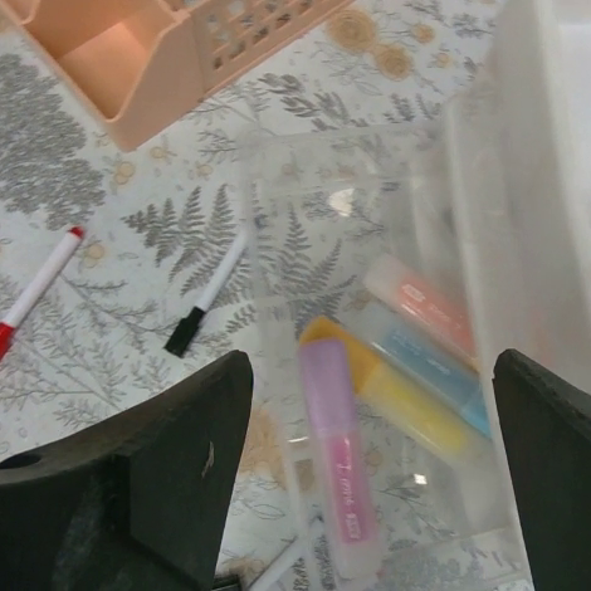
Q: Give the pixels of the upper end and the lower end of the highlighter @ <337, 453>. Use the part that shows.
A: <317, 340> and <360, 578>
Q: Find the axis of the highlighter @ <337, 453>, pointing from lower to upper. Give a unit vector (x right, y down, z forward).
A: x=-0.17, y=-0.98, z=-0.02
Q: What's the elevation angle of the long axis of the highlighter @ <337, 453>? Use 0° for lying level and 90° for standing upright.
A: 12 deg
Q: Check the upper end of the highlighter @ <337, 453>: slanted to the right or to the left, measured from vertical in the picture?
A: to the left
